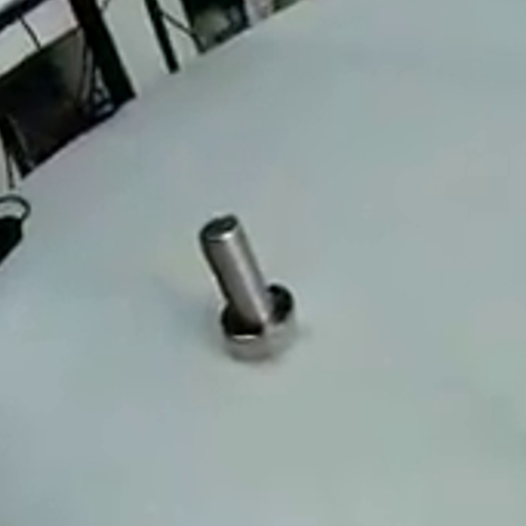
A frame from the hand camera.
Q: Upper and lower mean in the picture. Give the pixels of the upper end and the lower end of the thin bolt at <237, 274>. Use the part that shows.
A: <214, 219> and <261, 329>
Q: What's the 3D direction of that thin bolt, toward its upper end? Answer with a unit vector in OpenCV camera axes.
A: [-0.32, -0.79, -0.52]
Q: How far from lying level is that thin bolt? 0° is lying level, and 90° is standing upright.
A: 87 degrees
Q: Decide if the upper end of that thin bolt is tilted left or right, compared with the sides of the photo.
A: left
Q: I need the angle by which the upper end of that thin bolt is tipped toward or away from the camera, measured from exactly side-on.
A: 32 degrees toward the camera
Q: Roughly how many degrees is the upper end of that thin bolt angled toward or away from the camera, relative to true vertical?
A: 2 degrees away from the camera
